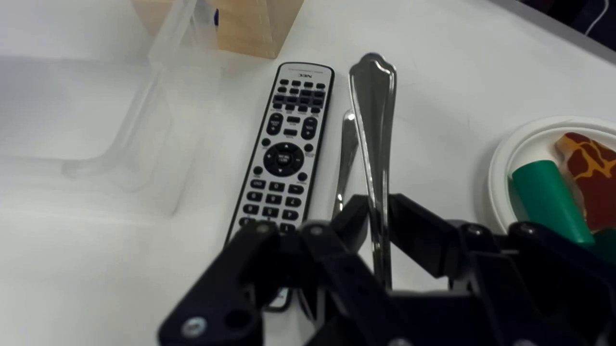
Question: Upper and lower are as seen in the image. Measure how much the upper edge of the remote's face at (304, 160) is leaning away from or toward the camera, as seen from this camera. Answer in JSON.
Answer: {"direction": "away", "degrees": 31}

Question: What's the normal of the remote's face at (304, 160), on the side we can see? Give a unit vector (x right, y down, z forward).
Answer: [0.00, -0.48, -0.88]

